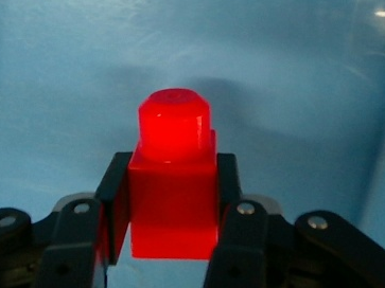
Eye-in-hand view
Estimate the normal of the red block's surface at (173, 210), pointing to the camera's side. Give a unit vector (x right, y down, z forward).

[-0.06, 0.34, -0.94]

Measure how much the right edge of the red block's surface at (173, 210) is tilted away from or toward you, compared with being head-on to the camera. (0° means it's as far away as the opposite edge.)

Toward me by 6°.

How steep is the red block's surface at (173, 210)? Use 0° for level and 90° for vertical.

3°.

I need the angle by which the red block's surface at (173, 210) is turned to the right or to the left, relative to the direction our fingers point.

To the left by 2°.

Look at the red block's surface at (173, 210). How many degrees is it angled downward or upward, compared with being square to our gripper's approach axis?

Downward by 1°.

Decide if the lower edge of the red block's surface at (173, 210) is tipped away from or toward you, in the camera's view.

Away from me.

